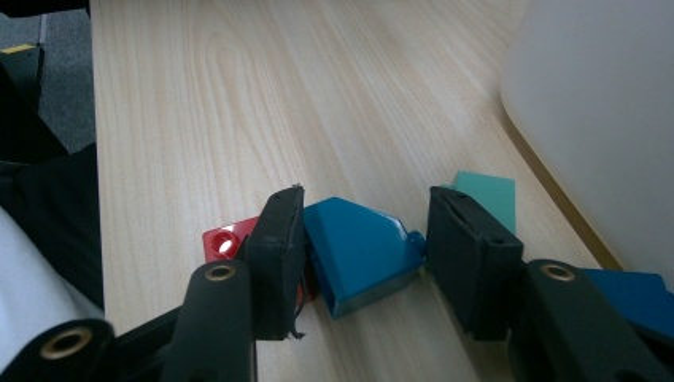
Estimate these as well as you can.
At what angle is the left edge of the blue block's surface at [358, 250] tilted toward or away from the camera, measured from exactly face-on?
Toward the camera by 4 degrees.
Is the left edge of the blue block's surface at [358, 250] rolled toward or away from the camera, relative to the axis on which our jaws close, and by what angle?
0 degrees.
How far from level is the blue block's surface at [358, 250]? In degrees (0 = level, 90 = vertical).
4 degrees.
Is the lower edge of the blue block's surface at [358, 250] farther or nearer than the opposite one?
Nearer.
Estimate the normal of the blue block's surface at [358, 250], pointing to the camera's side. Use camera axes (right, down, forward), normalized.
x=0.01, y=-0.51, z=-0.86
